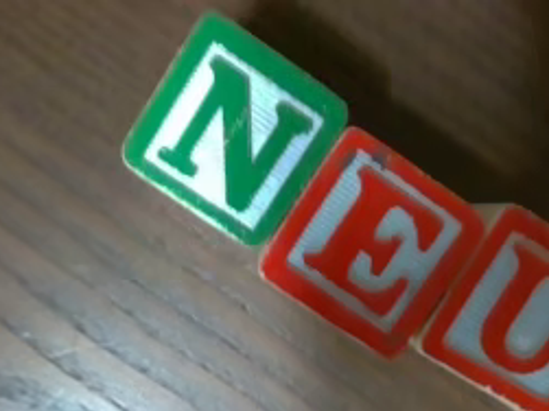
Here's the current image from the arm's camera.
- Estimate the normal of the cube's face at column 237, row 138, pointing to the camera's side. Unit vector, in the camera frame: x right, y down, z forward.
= [0.02, 0.00, -1.00]
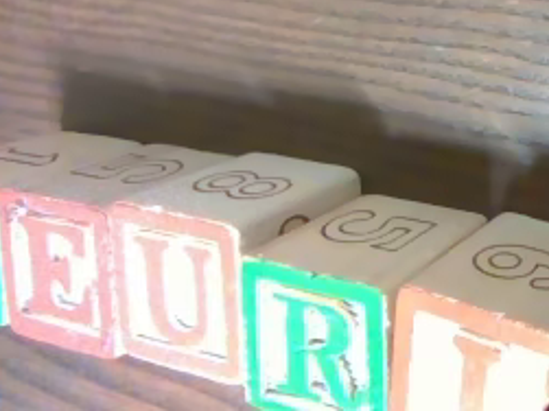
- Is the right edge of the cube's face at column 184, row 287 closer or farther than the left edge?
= closer
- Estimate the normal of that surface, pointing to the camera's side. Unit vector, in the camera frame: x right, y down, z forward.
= [-0.71, 0.31, -0.63]
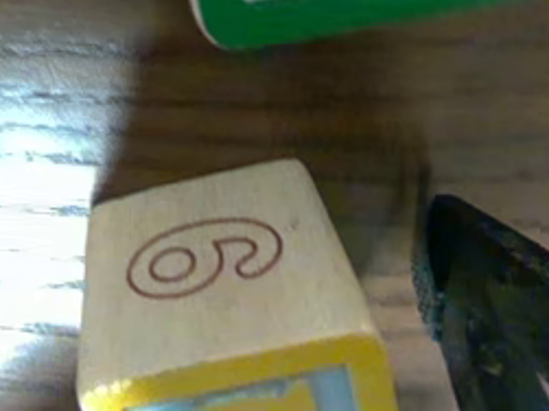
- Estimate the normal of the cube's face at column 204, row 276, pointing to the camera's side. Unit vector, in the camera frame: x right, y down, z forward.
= [-0.16, -0.77, -0.62]
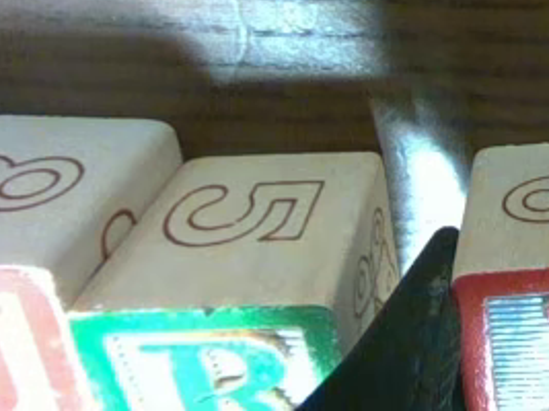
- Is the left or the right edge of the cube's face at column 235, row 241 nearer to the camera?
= the right edge
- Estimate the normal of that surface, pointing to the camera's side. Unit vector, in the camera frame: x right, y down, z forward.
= [-0.19, -0.78, -0.59]
